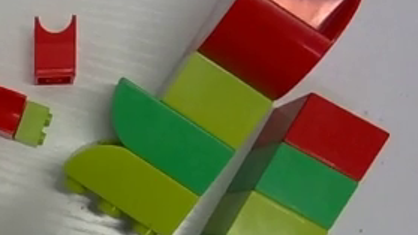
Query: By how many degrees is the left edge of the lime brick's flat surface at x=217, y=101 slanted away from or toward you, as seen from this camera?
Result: Toward by 9°
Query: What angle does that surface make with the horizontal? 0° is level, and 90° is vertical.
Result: 13°
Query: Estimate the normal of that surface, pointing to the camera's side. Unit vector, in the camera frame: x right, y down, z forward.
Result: (0.15, 0.04, -0.99)
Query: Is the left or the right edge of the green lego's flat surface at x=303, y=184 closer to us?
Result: Left
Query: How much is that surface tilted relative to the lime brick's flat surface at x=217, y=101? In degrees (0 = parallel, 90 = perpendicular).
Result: 12°
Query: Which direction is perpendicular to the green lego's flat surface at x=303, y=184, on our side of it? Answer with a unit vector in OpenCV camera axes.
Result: (0.26, -0.13, -0.96)
